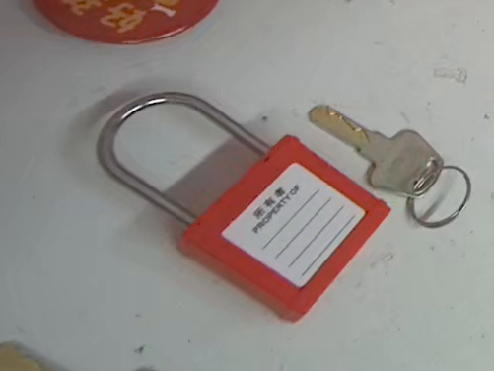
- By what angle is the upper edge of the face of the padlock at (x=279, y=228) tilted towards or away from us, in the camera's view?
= Away by 10°
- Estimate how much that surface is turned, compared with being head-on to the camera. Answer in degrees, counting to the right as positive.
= 6
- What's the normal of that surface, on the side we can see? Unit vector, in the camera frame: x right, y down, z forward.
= (0.07, -0.22, -0.97)
